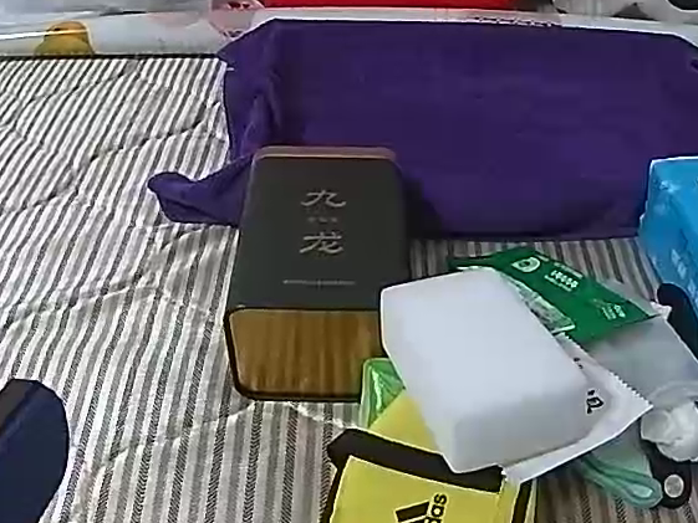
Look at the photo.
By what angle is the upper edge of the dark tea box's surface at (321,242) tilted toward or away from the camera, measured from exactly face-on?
away from the camera by 49 degrees
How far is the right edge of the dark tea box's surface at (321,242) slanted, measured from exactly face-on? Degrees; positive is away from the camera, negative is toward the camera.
-3
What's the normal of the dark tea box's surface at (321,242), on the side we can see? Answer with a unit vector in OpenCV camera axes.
(-0.01, -0.74, -0.68)
